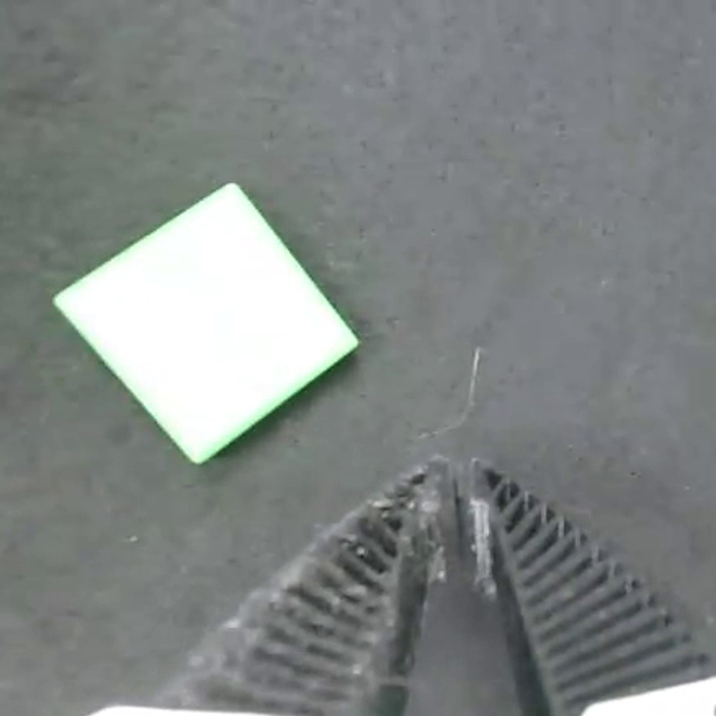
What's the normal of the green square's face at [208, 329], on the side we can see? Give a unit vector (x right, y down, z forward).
[0.06, -0.03, -1.00]

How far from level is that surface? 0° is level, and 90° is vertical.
2°

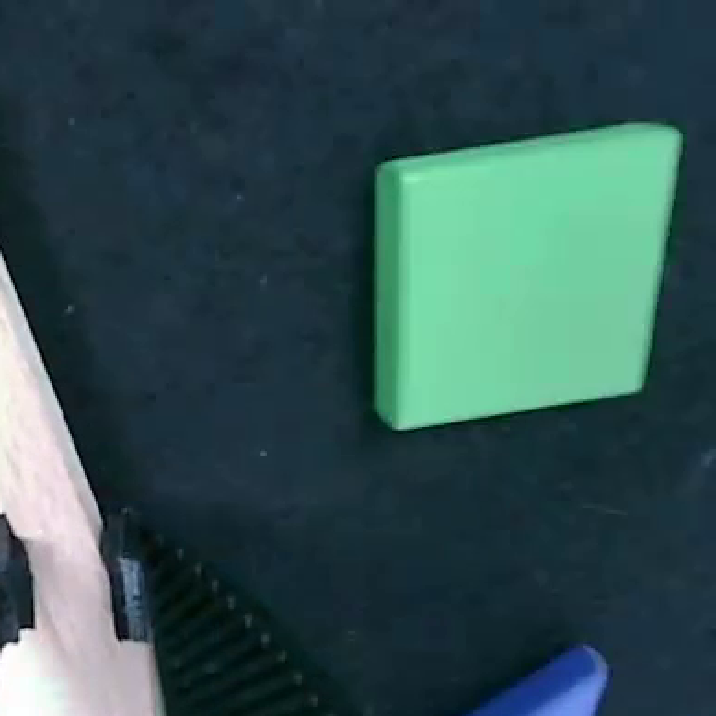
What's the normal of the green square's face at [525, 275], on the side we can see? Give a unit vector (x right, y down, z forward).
[0.30, 0.34, -0.89]

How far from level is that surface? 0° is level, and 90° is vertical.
2°

